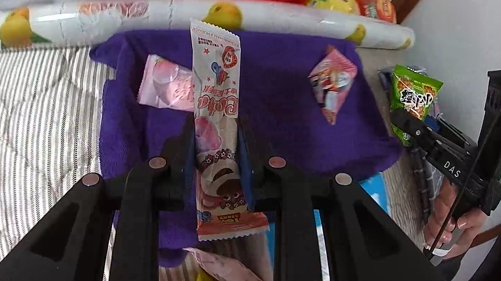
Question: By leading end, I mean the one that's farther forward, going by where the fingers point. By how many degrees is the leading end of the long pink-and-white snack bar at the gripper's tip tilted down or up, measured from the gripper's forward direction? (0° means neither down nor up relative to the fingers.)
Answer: Up by 61 degrees.

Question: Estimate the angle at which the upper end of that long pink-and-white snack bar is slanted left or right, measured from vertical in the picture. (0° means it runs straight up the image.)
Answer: Left by 1 degree.

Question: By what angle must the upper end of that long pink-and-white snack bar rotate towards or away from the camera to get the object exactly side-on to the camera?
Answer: Turn it away from the camera by 4 degrees.

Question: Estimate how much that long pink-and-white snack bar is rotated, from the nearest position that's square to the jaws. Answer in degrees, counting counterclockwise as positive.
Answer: 2

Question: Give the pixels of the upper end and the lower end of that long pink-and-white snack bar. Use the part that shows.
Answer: [214, 19] and [220, 239]

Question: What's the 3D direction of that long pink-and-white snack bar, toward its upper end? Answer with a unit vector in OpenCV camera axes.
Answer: [-0.04, -0.99, -0.11]

